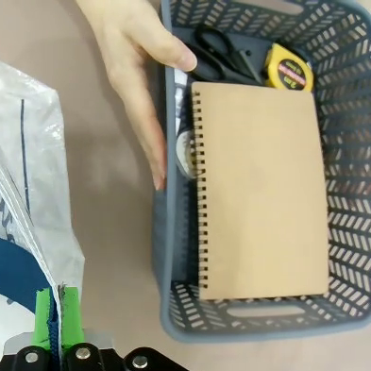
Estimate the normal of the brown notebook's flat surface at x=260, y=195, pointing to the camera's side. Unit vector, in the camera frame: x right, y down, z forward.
[0.21, -0.04, -0.98]
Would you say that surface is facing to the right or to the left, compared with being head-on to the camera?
Right.
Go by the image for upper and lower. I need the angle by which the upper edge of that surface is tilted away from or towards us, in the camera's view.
0 degrees.
